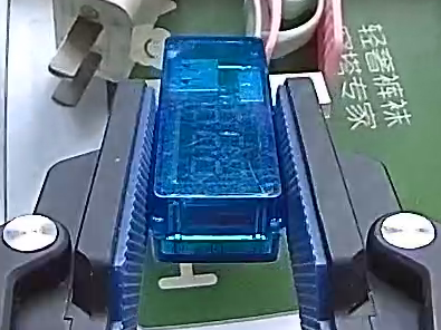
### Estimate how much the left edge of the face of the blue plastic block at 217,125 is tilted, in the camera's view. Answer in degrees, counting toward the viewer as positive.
-5

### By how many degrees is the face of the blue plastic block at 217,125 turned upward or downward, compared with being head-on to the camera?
45° up.

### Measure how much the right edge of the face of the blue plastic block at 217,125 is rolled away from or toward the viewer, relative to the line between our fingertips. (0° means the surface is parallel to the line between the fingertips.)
5° toward.

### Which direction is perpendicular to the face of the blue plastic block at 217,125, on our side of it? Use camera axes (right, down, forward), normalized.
[-0.06, -0.67, -0.74]

